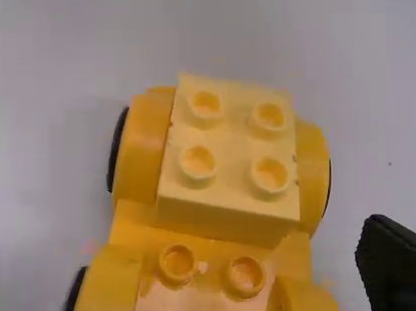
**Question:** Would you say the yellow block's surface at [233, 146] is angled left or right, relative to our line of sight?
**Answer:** right

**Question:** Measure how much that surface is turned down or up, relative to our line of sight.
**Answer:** 30° up

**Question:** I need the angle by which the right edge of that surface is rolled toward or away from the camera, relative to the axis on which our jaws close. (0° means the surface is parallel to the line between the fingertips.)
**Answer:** 5° away

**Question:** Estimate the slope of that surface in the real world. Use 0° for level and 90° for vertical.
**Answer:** 2°

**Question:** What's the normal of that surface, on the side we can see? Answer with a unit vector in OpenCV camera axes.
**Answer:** (0.16, -0.47, -0.87)

